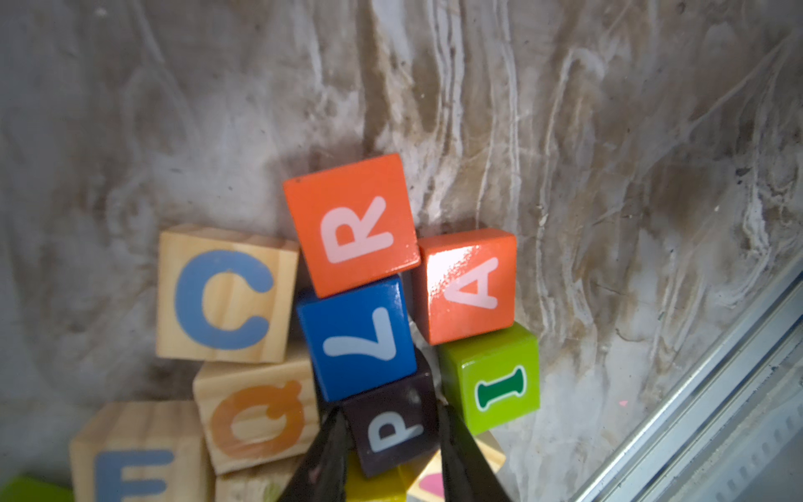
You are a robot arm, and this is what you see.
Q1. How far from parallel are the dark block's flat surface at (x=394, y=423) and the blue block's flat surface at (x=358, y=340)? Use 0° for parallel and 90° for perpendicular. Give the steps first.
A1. Normal (right, down, forward): (0.23, 0.21, -0.95)
Other normal: (0.26, 0.22, -0.94)
Result: 1 deg

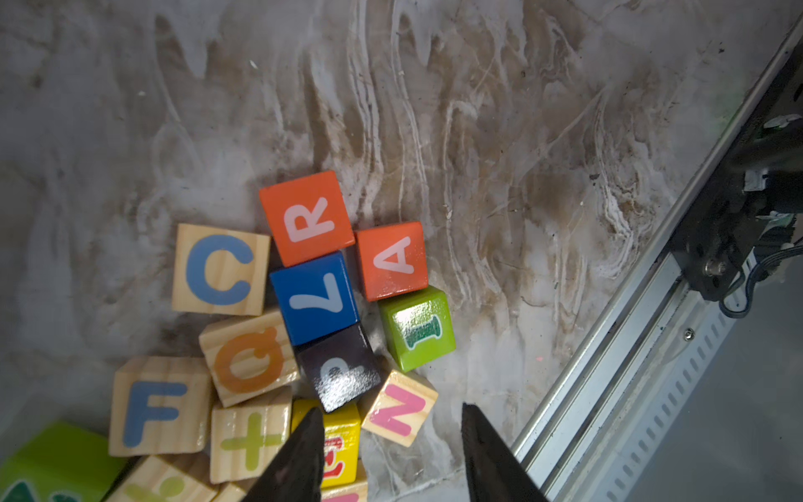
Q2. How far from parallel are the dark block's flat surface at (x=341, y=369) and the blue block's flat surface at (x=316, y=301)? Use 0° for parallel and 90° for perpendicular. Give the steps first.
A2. Normal (right, down, forward): (0.34, 0.11, -0.93)
Other normal: (0.35, 0.12, -0.93)
Result: 1 deg

